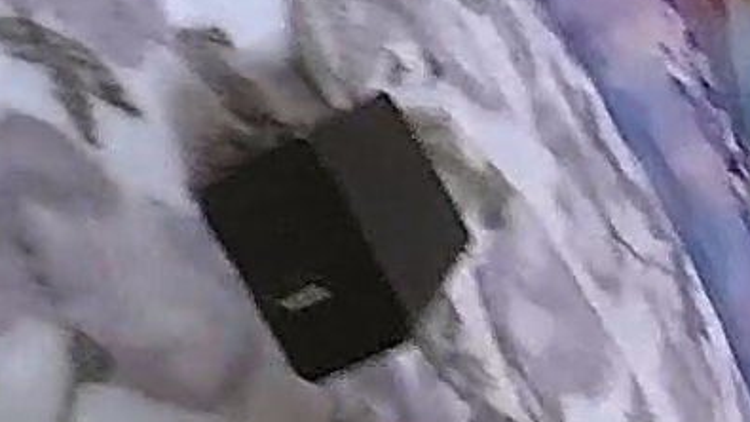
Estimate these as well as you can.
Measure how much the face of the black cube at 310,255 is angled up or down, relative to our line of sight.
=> 19 deg down.
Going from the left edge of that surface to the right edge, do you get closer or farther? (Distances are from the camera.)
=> Closer.
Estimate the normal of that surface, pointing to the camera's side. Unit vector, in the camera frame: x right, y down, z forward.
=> [-0.30, 0.28, -0.91]
